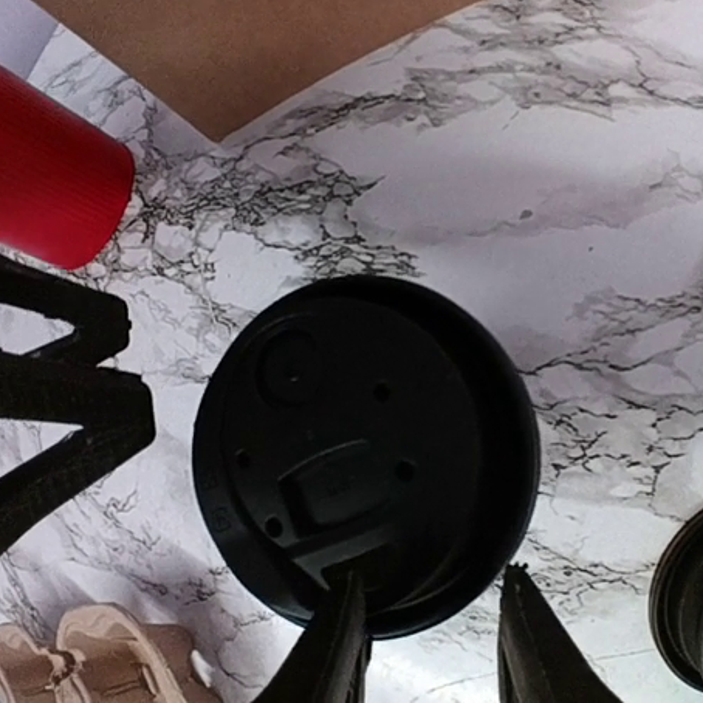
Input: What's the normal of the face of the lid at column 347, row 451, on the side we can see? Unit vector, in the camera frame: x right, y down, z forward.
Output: (-0.46, -0.19, -0.87)
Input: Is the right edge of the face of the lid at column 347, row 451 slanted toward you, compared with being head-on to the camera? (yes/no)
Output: yes
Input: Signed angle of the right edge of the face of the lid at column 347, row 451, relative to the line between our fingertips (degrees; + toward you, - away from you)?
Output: 20
